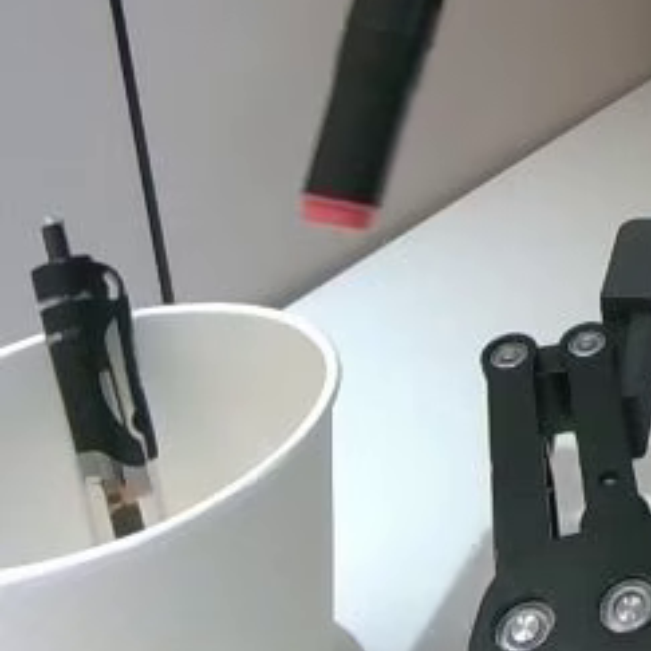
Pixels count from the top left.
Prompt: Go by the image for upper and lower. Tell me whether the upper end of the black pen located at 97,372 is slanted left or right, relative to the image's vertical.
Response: Left.

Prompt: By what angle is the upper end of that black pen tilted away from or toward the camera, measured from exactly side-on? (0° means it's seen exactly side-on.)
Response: 1° away.

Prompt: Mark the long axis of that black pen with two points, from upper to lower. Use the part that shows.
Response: 60,218 and 135,531

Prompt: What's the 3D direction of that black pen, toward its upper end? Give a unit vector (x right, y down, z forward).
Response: (-0.29, -0.96, 0.00)

